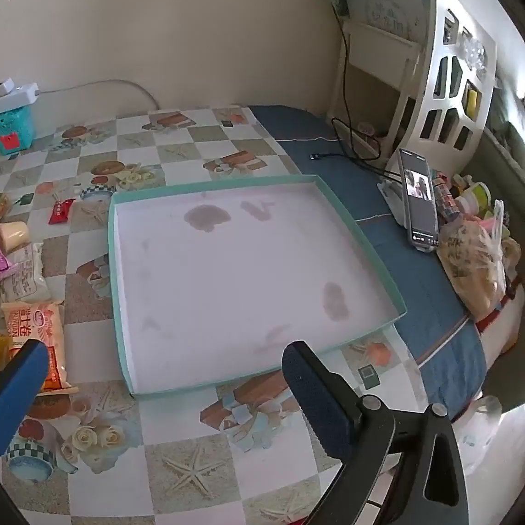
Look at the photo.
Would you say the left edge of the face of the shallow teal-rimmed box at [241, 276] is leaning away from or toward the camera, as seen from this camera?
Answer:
Toward
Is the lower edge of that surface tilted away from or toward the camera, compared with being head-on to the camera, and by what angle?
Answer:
34° toward
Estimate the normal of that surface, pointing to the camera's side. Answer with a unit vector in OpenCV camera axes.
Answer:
(0.23, -0.59, -0.77)
